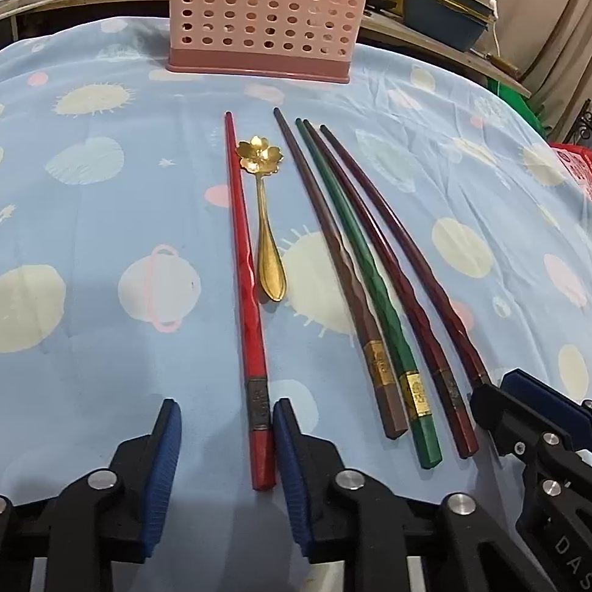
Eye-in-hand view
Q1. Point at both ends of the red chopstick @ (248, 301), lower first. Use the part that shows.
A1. (265, 491) and (227, 113)

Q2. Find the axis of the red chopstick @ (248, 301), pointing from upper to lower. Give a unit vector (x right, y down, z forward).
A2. (0.15, 0.81, -0.57)

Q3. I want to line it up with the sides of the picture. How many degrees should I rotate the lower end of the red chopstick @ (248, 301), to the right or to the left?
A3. turn it to the left by 6 degrees

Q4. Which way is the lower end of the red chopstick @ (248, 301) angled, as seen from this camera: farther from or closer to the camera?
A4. closer to the camera

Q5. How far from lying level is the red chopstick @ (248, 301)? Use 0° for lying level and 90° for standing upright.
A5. 1 degree

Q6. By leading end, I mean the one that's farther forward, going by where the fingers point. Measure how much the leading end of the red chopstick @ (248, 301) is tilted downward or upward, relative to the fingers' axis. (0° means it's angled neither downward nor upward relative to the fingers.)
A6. upward by 41 degrees

